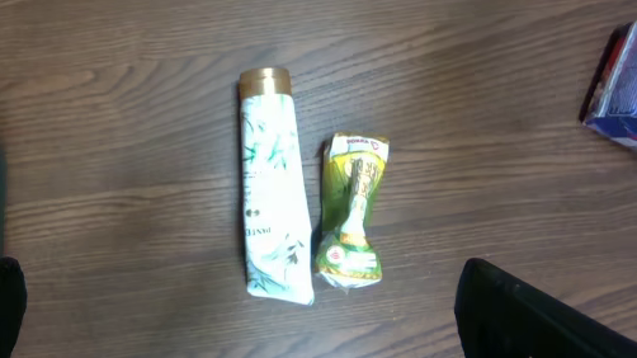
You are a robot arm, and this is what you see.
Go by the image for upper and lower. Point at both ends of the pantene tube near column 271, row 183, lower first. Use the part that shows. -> column 280, row 305 and column 263, row 68
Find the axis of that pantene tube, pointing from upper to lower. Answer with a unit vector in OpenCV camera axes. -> x=0.08, y=1.00, z=-0.01
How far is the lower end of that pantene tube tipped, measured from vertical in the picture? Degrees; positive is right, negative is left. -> 4
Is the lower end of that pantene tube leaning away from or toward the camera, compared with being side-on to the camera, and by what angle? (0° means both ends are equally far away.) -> 0 degrees
